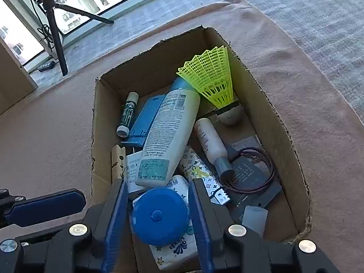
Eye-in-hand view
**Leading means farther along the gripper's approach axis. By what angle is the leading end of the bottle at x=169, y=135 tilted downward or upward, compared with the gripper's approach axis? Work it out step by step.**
Ends: upper x=188, y=80; lower x=148, y=189
Axis, lower to upper (right, down, forward): (0.27, -0.82, 0.51)
Fingers: (-0.10, -0.30, 0.95)
Result: Upward by 42 degrees

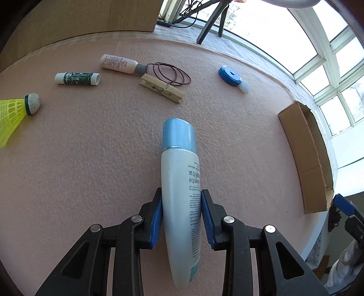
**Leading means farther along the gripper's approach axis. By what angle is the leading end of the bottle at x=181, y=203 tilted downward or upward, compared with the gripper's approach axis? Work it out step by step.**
Ends: upper x=178, y=117; lower x=185, y=287
Axis, lower to upper (right, down, forward): (-0.04, -0.95, 0.31)
Fingers: (-0.01, -0.21, 0.98)
Result: Upward by 60 degrees

